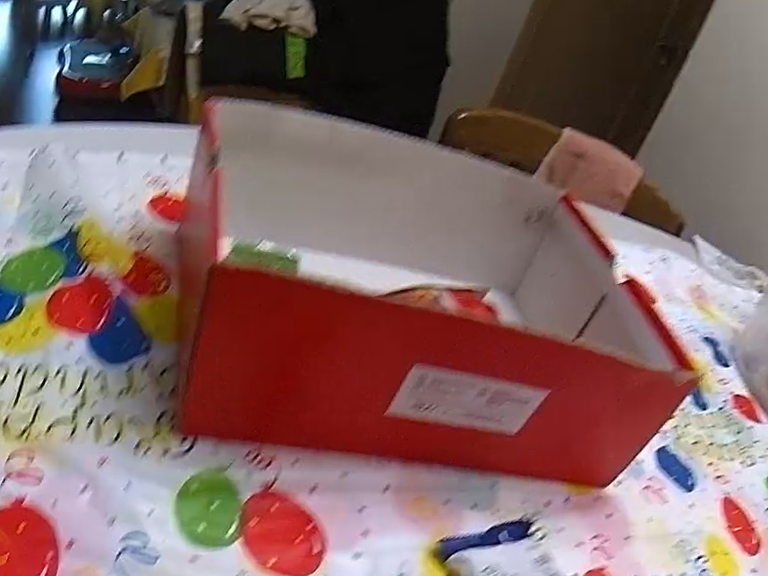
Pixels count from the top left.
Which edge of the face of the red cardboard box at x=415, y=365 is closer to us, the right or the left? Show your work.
Normal (right, down, forward): (0.17, 0.62, -0.76)
Result: Left.

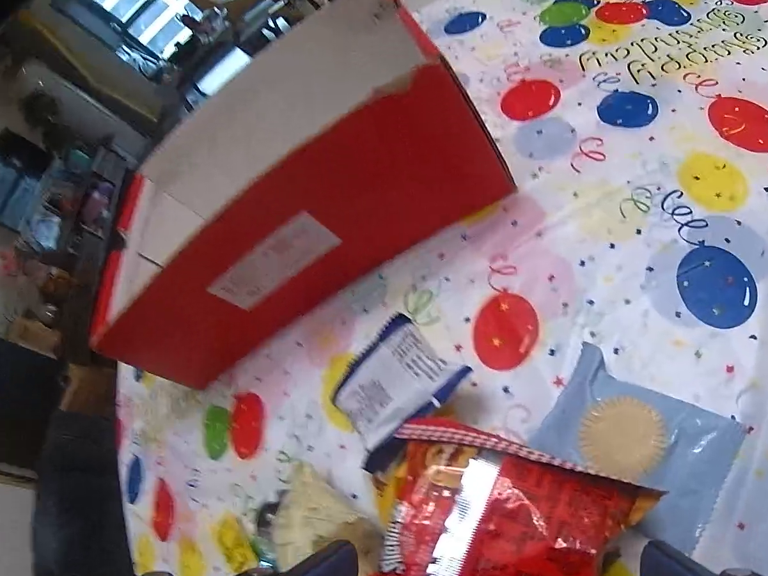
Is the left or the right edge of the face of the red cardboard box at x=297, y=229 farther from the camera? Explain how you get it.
Normal (right, down, forward): (0.22, 0.77, -0.59)
Result: Right.

